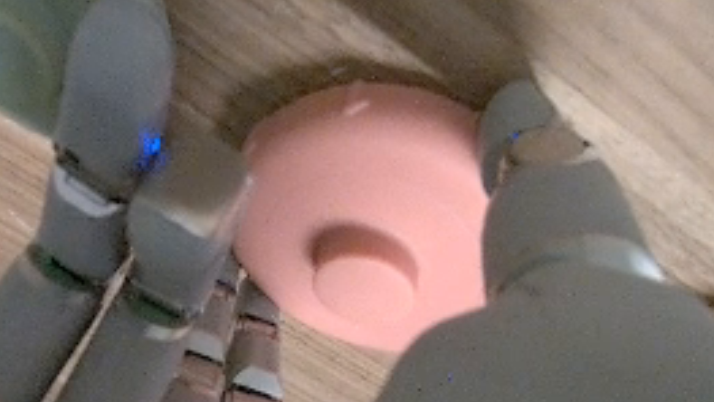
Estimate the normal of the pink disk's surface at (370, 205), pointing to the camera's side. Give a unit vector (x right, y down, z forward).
x=-0.18, y=0.49, z=-0.85

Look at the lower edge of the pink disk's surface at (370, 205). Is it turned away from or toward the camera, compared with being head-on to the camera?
Away.

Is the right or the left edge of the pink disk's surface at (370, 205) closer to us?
Right.

